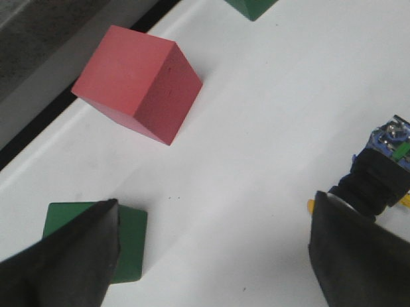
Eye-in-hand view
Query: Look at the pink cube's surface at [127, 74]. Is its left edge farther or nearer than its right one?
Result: farther
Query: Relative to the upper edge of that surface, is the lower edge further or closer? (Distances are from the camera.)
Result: closer
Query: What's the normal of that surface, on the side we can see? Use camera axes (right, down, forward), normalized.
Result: (-0.33, -0.29, -0.90)
